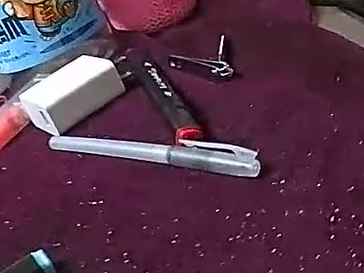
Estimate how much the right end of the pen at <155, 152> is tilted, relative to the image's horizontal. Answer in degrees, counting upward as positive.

-6

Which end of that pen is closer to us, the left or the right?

The right end

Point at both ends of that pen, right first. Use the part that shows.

<260, 166> and <49, 143>

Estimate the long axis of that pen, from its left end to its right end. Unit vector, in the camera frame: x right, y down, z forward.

(0.78, 0.07, -0.62)

